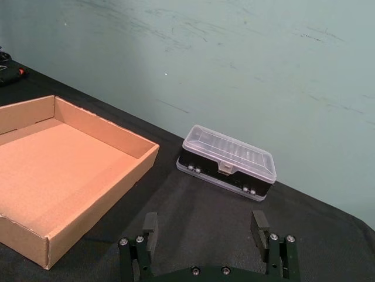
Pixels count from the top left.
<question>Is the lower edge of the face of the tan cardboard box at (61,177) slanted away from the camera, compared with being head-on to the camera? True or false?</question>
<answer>false</answer>
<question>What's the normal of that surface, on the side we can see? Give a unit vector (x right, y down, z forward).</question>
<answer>x=0.32, y=-0.84, z=-0.43</answer>
